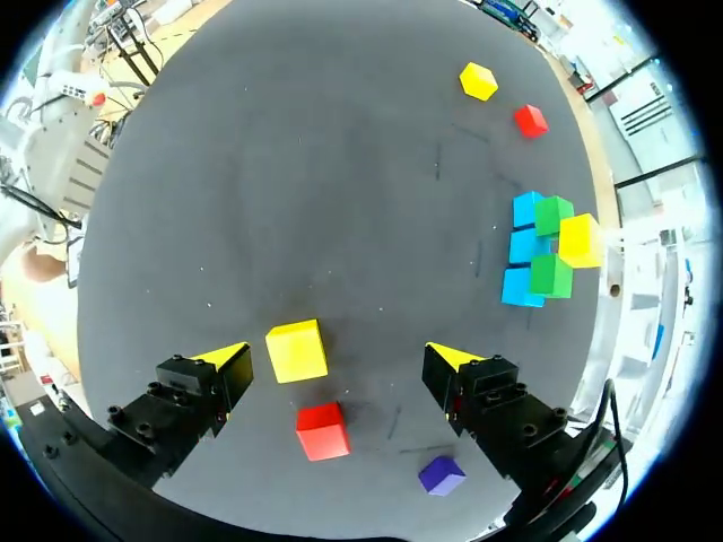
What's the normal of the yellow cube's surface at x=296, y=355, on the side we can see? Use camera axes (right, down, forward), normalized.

x=0.23, y=0.00, z=-0.97

